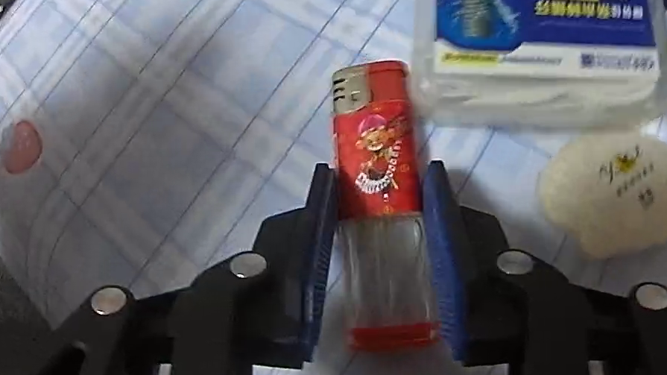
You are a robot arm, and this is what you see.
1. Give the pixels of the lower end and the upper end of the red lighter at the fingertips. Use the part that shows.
x=395, y=349 and x=371, y=62
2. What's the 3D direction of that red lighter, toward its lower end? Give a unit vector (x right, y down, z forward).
x=0.05, y=0.99, z=-0.15
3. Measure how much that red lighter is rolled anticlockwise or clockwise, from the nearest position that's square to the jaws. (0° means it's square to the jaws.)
6° anticlockwise
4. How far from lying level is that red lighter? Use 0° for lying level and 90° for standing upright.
6°
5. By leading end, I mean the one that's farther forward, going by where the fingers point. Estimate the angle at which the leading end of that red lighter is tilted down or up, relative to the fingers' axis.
52° up
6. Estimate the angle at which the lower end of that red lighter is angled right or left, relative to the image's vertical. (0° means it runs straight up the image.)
5° right
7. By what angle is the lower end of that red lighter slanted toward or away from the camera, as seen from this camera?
6° toward
